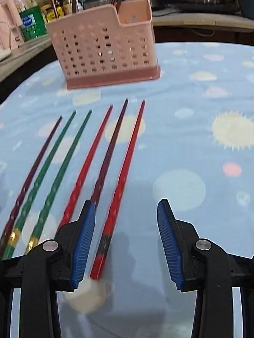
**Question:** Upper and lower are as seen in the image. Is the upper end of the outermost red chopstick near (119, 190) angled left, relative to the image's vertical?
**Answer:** No.

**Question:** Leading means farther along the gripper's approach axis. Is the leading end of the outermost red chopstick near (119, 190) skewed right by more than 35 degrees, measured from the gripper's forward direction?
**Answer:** No.

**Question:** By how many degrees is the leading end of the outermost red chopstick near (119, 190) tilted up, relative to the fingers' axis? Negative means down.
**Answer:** 33

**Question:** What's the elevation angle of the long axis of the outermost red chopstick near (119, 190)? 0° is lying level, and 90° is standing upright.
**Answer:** 0 degrees.

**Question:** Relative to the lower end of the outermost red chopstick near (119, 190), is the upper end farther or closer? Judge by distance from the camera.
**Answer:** Farther.

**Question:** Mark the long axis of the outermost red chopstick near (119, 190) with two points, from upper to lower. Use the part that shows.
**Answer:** (144, 100) and (94, 279)

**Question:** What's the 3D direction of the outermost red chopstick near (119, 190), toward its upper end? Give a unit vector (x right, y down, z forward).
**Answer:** [0.21, -0.76, 0.61]

